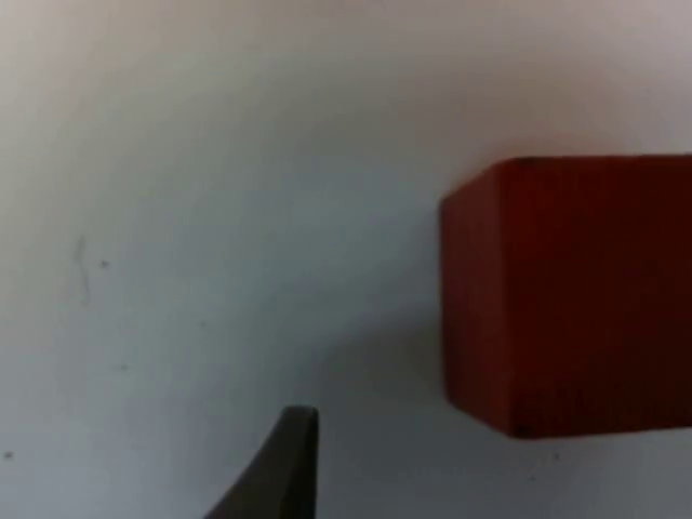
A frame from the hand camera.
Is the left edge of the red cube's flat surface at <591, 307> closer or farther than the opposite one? Closer
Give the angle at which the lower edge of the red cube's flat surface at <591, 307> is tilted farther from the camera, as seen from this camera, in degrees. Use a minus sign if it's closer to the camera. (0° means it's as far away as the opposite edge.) -4
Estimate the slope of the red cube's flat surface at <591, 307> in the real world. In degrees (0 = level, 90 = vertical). 3°
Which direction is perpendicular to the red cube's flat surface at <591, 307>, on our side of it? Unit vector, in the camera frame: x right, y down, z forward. x=0.07, y=-0.14, z=-0.99
